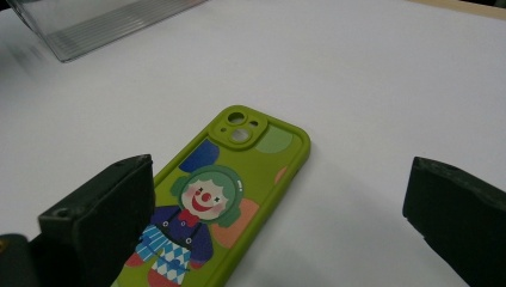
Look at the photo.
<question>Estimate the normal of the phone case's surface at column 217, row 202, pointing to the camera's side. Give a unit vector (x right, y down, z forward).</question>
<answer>x=-0.09, y=-0.64, z=-0.76</answer>
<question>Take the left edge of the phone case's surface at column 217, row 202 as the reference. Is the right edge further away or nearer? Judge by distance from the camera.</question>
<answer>Nearer</answer>
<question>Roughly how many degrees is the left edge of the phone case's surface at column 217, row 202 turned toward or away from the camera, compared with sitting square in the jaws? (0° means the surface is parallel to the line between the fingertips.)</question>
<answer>6 degrees away</answer>
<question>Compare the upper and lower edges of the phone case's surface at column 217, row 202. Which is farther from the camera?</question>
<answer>Upper</answer>
